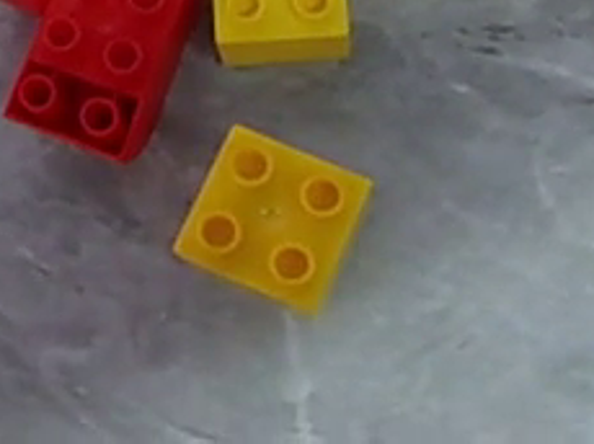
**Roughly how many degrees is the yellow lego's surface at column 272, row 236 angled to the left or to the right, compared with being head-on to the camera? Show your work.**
Normal (right, down, forward): (-0.02, -0.15, -0.99)
Result: Left by 3 degrees

